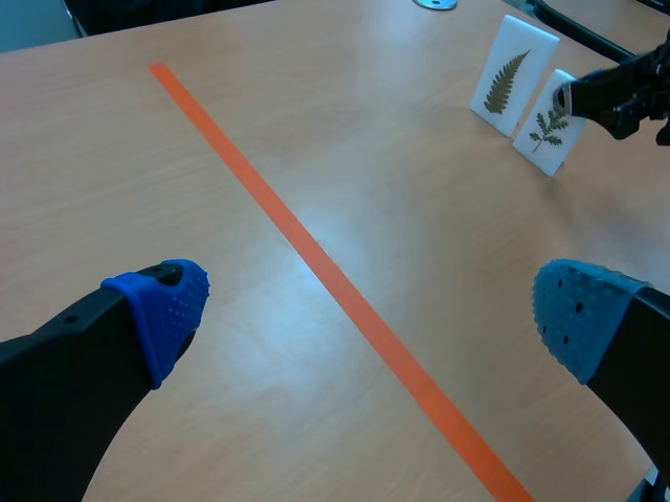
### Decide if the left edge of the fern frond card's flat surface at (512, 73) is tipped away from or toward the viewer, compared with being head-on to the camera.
away

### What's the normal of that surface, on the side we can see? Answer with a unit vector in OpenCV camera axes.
x=-0.76, y=0.31, z=-0.57

